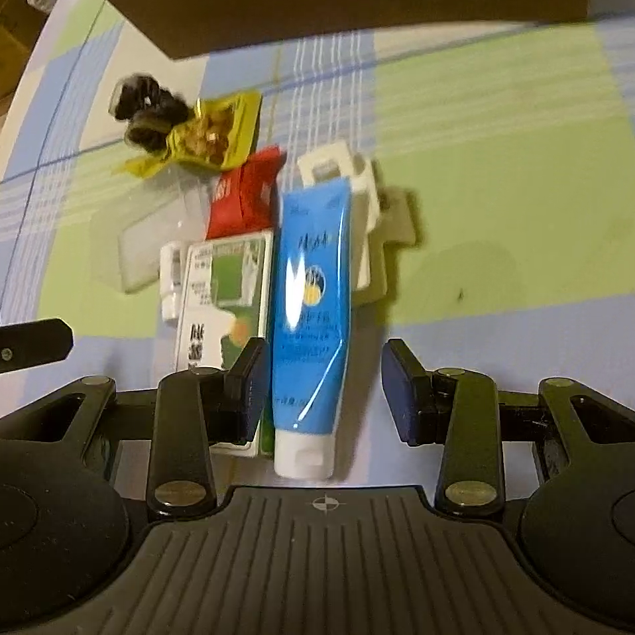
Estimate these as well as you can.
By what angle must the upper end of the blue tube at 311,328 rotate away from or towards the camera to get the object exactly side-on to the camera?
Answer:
turn it towards the camera by 4 degrees
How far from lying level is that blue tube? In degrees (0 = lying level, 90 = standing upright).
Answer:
7 degrees
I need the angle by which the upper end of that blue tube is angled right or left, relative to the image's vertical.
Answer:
right by 3 degrees
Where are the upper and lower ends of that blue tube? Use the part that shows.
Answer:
318,176 and 304,478
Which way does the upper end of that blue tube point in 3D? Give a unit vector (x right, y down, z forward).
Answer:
x=0.04, y=-0.99, z=0.09
